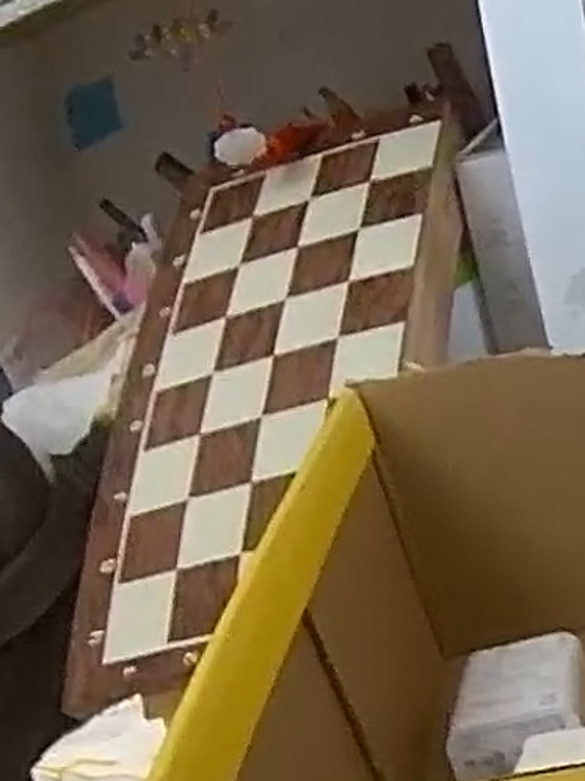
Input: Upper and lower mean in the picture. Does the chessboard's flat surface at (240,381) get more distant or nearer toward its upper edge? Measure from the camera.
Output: More distant.
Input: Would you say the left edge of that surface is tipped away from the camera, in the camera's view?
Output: Yes.
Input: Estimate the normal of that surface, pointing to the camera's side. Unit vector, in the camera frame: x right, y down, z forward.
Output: (-0.46, -0.57, -0.68)
